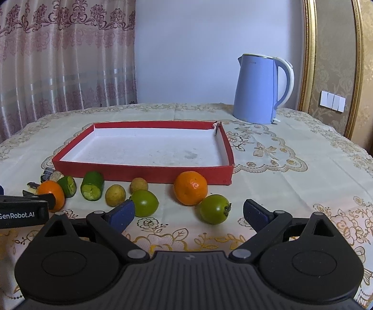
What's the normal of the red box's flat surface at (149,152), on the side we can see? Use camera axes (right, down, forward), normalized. (0.02, -0.86, -0.52)
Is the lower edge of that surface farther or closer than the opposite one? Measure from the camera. closer
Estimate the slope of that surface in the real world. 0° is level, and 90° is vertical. 2°
